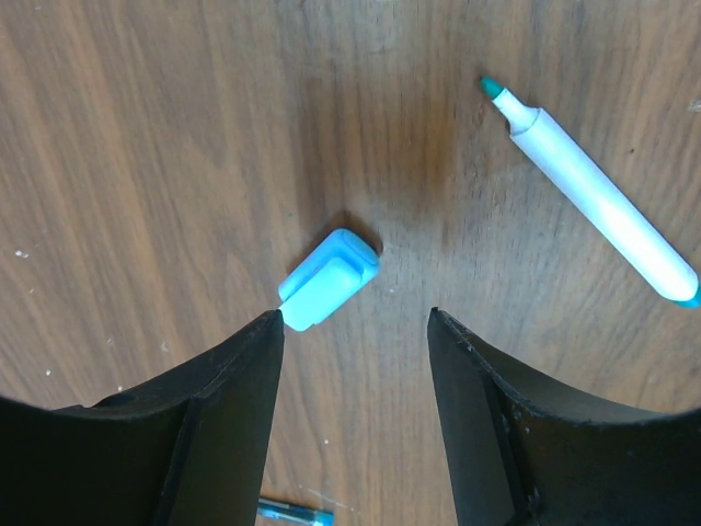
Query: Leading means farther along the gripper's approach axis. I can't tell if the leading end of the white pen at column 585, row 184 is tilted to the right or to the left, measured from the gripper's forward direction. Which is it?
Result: Left.
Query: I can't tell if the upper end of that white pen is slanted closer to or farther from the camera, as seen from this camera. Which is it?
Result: Closer.
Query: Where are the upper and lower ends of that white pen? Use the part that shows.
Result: column 483, row 78 and column 698, row 305
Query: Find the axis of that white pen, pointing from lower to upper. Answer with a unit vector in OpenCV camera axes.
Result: x=-0.76, y=-0.62, z=-0.21
